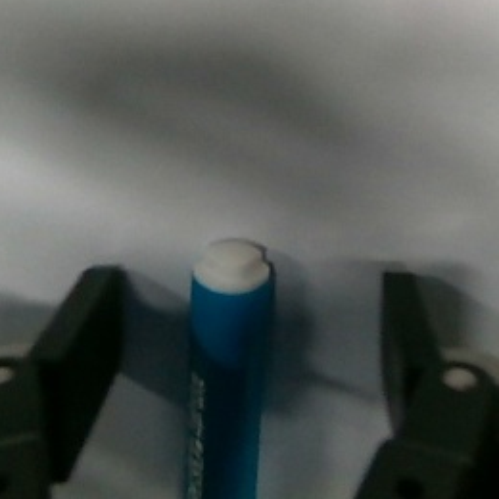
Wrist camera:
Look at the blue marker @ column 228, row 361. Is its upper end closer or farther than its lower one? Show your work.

Ends: upper column 231, row 240; lower column 224, row 498
Axis, lower to upper (right, down, forward): (0.02, -0.94, -0.35)
Result: Closer

